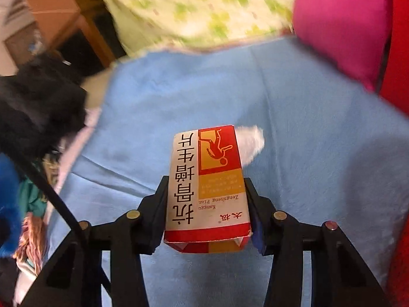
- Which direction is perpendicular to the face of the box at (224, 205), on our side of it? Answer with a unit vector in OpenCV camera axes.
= x=-0.15, y=-0.51, z=-0.85
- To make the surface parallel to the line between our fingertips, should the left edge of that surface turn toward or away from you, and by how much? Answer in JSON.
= {"turn": "toward", "degrees": 9}
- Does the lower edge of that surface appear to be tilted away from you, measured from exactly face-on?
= Nope.
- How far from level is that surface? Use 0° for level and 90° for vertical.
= 14°.
